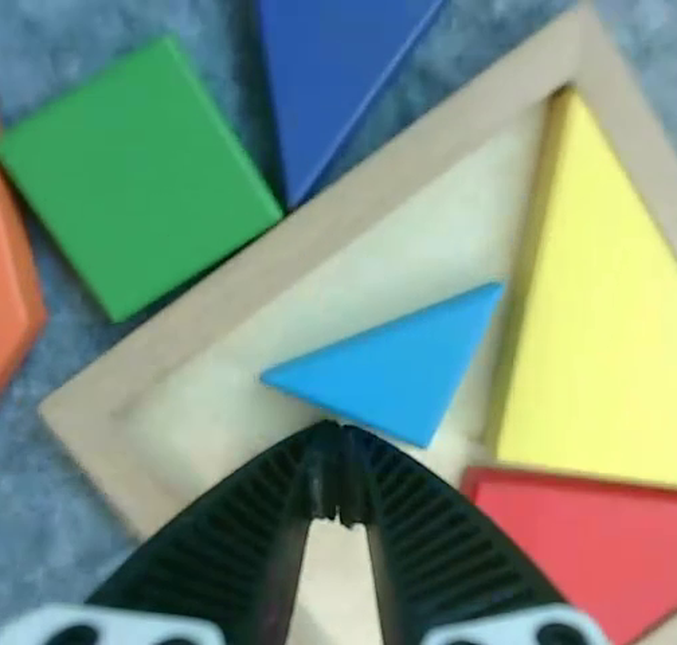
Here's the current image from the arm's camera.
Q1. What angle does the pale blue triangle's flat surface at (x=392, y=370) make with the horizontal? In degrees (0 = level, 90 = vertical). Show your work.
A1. Normal (right, down, forward): (0.03, 0.16, -0.99)
Up: (0.05, 0.16, -0.99)
Result: 1°

